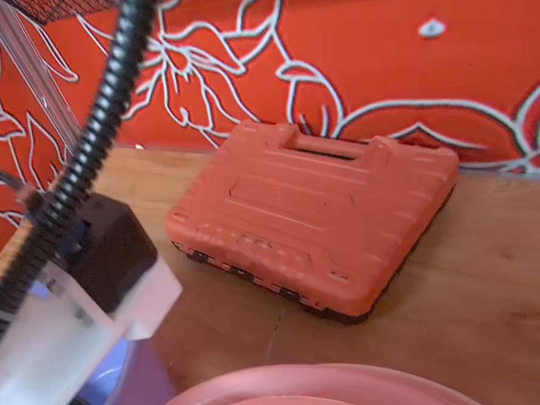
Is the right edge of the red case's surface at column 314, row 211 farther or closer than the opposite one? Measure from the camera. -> closer
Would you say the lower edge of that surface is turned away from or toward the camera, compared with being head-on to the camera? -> toward
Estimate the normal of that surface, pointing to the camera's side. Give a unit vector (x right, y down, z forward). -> (-0.19, -0.70, -0.68)
